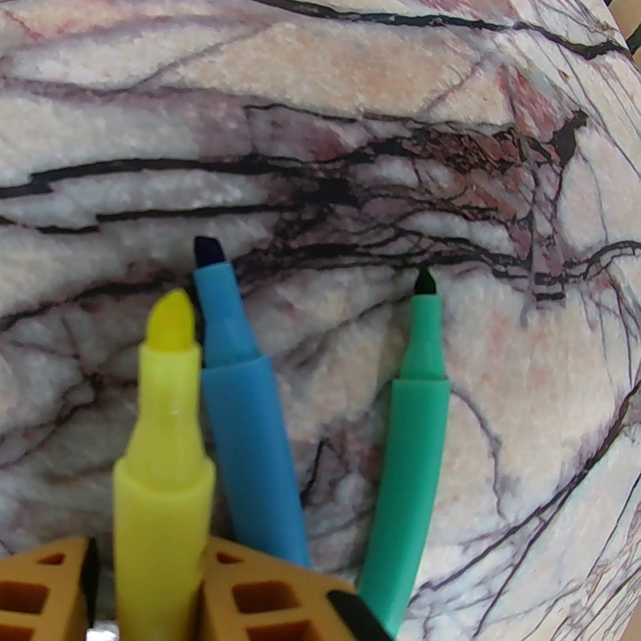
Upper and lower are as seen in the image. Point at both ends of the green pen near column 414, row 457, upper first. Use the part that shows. column 423, row 269 and column 373, row 636
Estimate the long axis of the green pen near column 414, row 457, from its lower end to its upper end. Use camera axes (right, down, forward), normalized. x=0.03, y=-0.99, z=0.12
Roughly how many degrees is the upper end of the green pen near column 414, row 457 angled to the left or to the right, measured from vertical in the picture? Right by 8°
